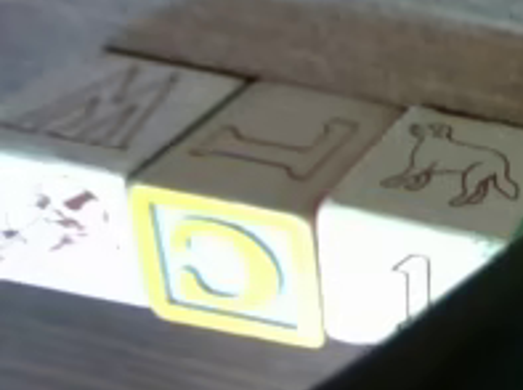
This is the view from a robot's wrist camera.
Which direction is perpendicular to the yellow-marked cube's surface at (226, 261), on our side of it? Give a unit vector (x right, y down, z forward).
[-0.55, 0.58, -0.60]
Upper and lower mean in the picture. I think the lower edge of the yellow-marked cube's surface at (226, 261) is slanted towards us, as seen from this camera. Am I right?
no
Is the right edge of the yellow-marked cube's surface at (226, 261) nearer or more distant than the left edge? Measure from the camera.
nearer
